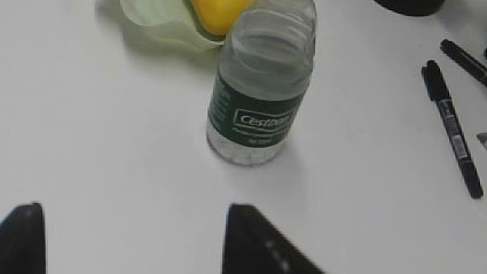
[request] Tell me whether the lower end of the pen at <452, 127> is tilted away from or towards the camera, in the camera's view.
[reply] towards the camera
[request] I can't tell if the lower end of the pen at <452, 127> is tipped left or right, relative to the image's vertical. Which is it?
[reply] right
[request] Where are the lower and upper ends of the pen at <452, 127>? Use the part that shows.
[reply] <479, 197> and <427, 61>
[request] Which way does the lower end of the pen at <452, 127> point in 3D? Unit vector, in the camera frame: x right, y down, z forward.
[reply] [0.05, 0.79, -0.61]
